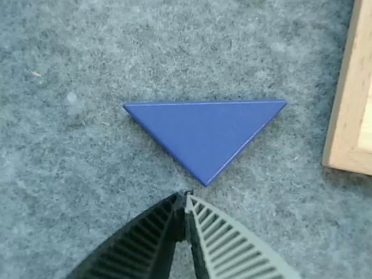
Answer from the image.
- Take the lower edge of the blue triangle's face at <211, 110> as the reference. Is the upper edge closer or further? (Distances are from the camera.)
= Further
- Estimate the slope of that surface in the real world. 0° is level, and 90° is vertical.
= 5 degrees
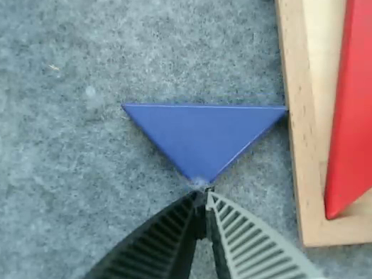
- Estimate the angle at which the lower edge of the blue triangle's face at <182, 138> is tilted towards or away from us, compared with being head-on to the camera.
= Towards by 6 degrees
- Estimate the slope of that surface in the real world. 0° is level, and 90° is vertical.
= 10 degrees
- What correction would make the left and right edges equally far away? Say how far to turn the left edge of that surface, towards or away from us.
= Turn it away from us by 1 degree
